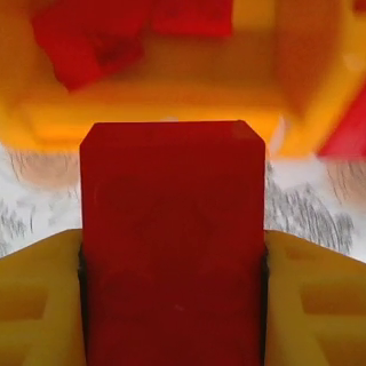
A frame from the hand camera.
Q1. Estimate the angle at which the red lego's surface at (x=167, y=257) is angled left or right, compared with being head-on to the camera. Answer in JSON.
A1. {"direction": "none", "degrees": 0}

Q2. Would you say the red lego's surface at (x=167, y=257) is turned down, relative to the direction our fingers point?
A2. No.

